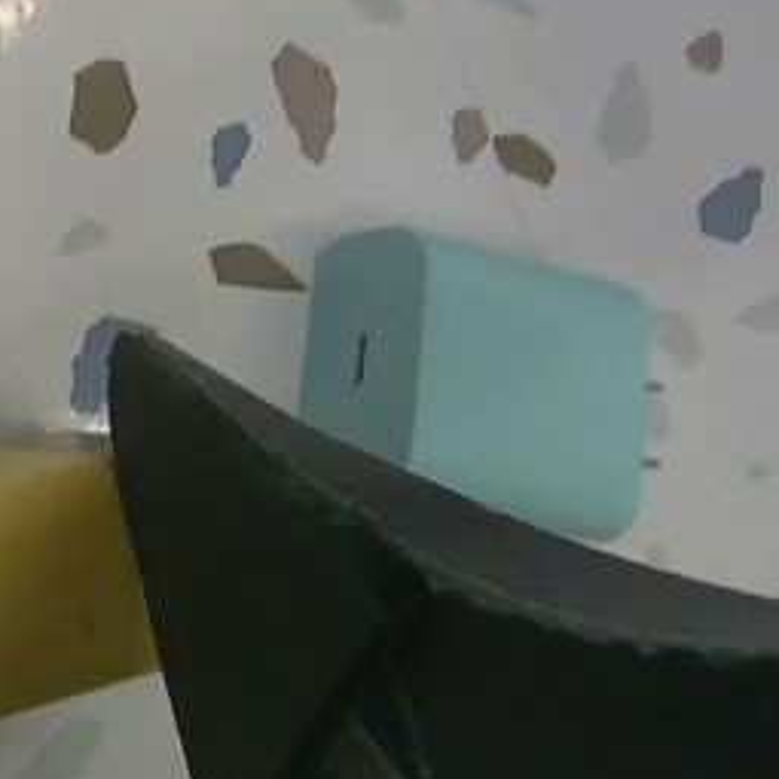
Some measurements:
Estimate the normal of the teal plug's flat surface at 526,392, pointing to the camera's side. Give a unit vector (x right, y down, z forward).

(0.62, -0.02, -0.79)

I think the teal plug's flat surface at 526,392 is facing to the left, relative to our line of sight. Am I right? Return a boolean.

False

